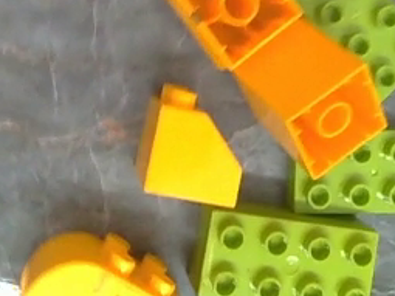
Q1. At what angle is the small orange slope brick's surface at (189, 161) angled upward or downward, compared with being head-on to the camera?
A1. 12 degrees down.

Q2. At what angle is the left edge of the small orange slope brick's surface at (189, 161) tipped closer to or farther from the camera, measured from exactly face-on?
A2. 10 degrees closer.

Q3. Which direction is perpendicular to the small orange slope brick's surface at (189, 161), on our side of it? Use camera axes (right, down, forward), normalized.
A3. (0.19, 0.18, -0.97)

